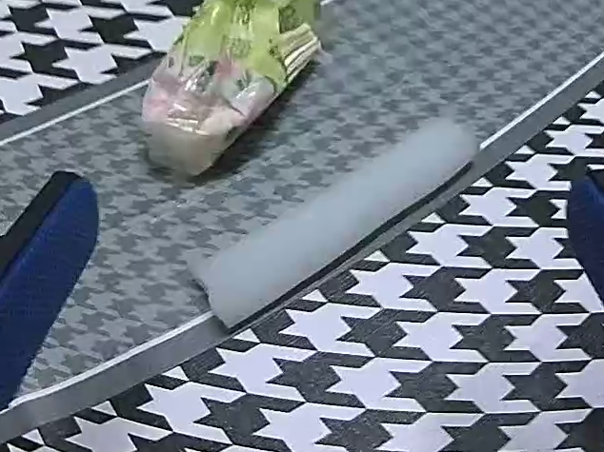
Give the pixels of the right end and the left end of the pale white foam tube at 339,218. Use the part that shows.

468,127 and 206,301

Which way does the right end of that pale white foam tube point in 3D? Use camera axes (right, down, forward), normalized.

[0.81, -0.53, 0.25]

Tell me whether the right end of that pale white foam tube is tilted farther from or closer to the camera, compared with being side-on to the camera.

Farther

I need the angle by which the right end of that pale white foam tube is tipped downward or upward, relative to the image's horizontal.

Up by 33 degrees

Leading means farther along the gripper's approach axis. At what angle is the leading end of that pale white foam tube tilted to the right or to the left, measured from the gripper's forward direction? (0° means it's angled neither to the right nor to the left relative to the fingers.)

Right by 56 degrees

